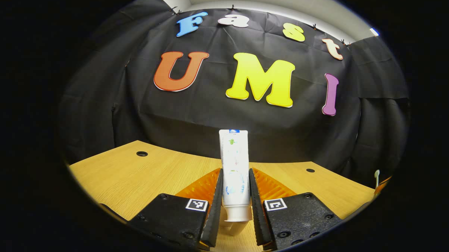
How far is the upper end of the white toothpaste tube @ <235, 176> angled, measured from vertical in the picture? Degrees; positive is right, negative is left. -2
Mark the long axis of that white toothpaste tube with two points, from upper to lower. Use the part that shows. <234, 129> and <237, 221>
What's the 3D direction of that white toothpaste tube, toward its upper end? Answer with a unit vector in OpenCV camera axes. x=0.03, y=-0.88, z=0.47
